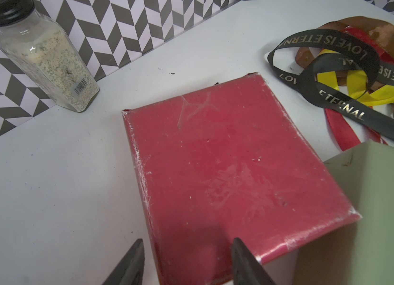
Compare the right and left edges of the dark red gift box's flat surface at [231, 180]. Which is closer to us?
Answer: the left edge
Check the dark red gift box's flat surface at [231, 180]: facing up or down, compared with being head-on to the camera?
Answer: up
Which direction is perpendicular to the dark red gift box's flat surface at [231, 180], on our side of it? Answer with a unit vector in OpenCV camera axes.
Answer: [0.08, -0.52, -0.85]
